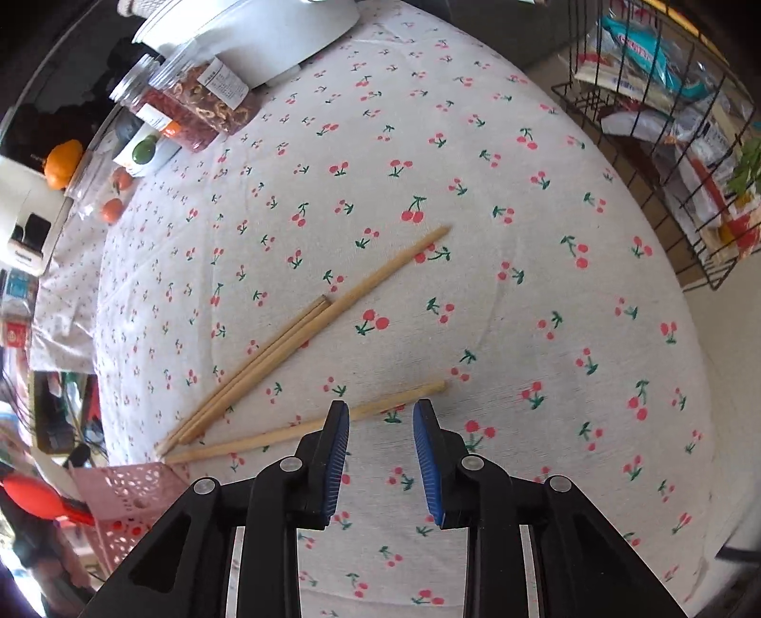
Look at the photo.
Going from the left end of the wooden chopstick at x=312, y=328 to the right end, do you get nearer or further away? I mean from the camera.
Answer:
nearer
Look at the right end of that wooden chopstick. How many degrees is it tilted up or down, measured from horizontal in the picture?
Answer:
up by 39°
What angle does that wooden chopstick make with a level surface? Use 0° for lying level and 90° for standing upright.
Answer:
2°
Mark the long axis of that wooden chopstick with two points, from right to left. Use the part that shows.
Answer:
x=448, y=225 and x=185, y=438
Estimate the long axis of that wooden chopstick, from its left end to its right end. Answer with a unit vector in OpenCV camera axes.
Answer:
(0.80, -0.60, -0.09)
